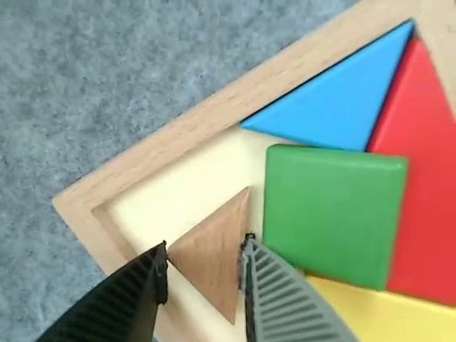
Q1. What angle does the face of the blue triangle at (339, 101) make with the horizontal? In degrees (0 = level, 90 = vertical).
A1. 2°

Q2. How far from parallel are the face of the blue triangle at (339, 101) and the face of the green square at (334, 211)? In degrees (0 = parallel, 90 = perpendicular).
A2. 16°

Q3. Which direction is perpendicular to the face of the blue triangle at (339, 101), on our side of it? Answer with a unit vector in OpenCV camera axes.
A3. [0.00, 0.24, -0.97]

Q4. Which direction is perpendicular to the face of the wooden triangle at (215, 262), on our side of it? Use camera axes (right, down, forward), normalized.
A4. [0.08, 0.29, -0.95]

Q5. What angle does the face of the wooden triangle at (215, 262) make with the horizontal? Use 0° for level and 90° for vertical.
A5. 4°

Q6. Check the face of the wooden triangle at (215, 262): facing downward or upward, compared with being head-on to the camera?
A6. Down

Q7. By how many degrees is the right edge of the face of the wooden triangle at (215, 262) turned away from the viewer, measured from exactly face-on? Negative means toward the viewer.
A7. 3

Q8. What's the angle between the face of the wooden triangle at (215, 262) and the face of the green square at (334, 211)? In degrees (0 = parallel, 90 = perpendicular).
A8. 20°

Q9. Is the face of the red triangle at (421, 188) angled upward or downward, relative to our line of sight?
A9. Down

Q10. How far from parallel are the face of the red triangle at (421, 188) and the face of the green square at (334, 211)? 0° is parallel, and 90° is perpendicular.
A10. 17°

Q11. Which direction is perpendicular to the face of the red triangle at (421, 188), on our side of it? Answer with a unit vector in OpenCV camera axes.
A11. [0.03, 0.27, -0.96]

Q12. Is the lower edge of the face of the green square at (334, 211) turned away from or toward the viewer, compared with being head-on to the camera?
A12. Away

